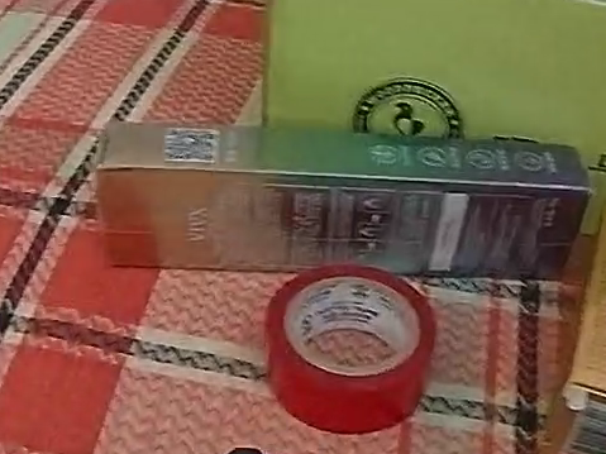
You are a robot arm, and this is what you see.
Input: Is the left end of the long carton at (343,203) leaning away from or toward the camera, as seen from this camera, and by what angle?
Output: Toward by 6°
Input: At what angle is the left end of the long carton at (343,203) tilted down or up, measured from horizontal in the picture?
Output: Up by 3°
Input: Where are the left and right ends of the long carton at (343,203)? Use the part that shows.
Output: (95,191) and (591,216)
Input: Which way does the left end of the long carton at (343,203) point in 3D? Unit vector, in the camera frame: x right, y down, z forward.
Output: [-1.00, -0.05, -0.06]
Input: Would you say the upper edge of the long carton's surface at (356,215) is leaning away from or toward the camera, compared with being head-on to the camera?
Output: Toward
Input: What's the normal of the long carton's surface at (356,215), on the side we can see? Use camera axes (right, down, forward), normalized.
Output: [0.03, 0.64, -0.77]
